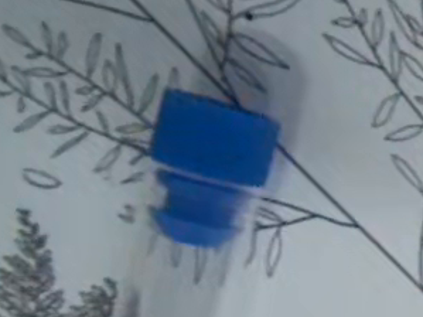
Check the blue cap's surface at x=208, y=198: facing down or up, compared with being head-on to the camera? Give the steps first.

Normal (right, down, forward): (-0.22, 0.14, -0.97)
Result: down

